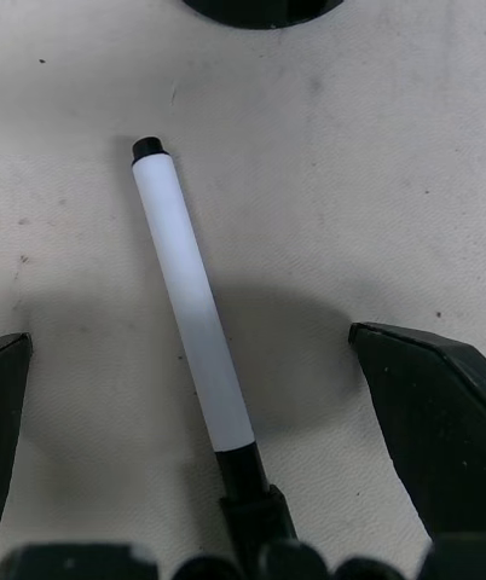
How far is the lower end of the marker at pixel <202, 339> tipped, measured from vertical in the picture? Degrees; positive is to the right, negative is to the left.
16
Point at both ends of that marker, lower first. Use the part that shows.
<266, 562> and <144, 138>
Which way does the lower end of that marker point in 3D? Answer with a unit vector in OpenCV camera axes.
x=0.29, y=0.95, z=-0.08
